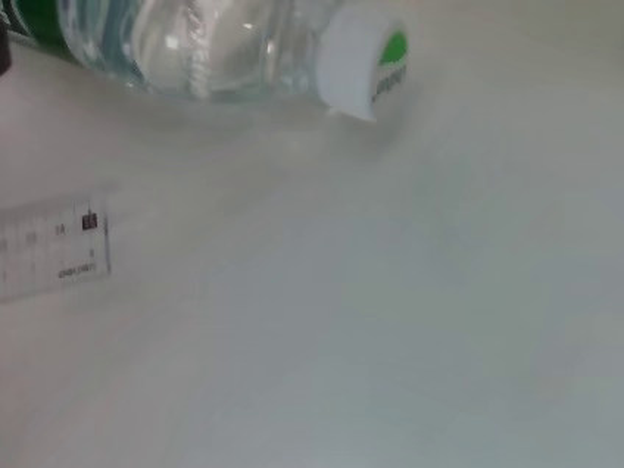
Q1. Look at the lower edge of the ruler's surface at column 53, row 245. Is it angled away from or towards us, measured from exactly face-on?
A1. towards

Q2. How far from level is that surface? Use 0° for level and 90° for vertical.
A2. 1 degree

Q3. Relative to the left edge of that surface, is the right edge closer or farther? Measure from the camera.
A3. closer

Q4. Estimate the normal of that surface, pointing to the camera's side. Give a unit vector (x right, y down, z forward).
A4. [-0.23, -0.39, -0.89]

